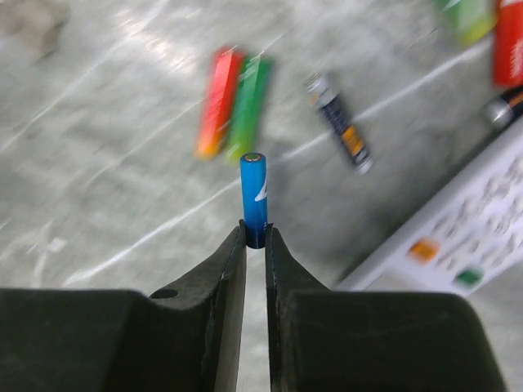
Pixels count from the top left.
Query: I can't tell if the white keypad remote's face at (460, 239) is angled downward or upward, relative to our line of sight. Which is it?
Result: Down
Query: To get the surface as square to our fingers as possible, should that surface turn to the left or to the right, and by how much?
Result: Turn it right by 7 degrees
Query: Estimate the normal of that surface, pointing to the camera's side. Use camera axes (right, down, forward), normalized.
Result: [-0.15, 0.51, -0.85]
